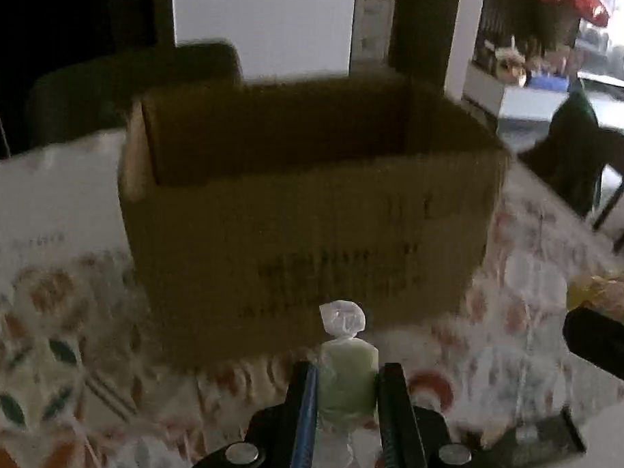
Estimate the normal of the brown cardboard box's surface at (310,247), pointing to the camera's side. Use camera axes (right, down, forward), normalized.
(0.26, 0.63, -0.73)
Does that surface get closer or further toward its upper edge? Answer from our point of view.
closer
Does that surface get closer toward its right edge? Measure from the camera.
no
